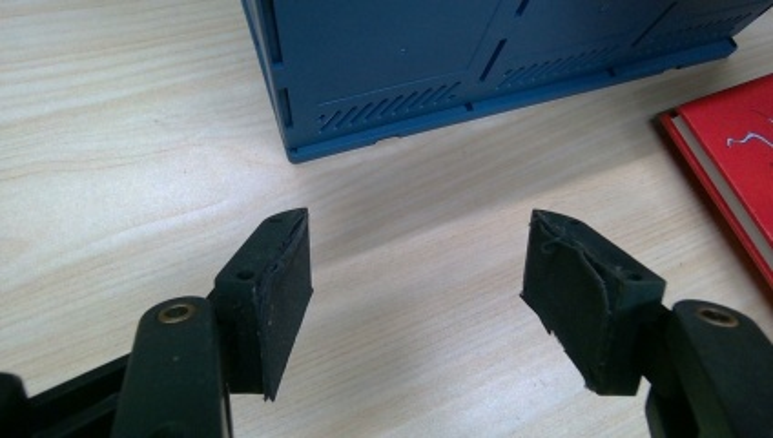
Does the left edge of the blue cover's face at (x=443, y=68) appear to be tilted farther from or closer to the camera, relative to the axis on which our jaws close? closer
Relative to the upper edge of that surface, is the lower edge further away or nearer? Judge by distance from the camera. further away
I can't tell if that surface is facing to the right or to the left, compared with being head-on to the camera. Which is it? right
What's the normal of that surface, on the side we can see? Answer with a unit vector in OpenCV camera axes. x=0.34, y=0.91, z=-0.24
